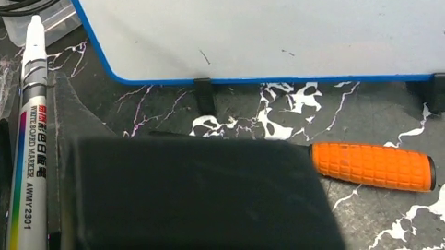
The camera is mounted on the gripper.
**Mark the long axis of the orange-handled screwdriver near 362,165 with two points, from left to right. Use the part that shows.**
302,156 and 435,175

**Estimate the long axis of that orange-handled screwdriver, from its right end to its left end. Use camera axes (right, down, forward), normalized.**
x=-0.98, y=-0.08, z=0.17

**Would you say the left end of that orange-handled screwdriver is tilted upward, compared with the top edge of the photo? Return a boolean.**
true

